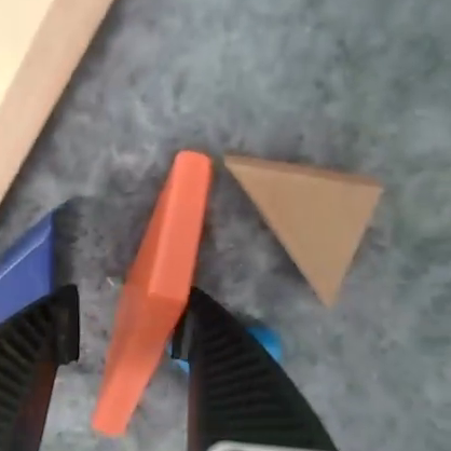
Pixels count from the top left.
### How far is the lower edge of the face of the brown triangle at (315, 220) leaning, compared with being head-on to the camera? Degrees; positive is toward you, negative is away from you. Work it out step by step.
Normal (right, down, forward): (0.10, 0.42, -0.90)
Result: -25

